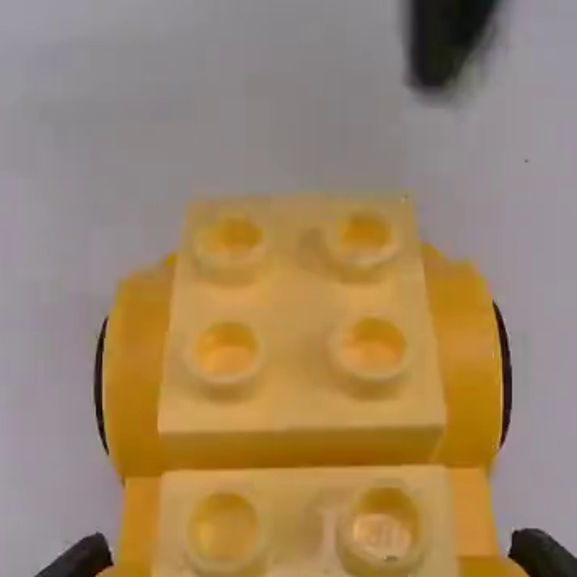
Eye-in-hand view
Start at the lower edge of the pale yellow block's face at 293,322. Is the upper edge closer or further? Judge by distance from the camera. further
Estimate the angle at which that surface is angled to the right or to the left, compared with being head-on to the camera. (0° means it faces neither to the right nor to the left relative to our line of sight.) 1 deg left
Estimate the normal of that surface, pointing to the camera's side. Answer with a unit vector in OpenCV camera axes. (-0.03, -0.49, -0.87)
